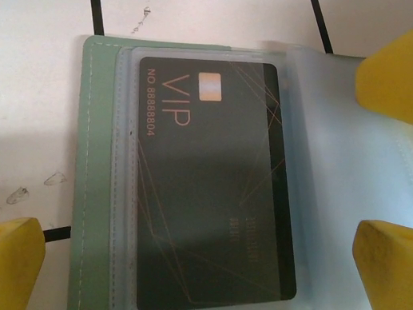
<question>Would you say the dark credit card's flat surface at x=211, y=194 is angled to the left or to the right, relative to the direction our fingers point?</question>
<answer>Right</answer>
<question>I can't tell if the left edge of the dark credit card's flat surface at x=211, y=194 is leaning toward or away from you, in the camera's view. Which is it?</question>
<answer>Toward</answer>
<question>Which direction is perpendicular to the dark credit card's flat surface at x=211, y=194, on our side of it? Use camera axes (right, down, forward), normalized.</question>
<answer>x=0.21, y=-0.15, z=-0.97</answer>
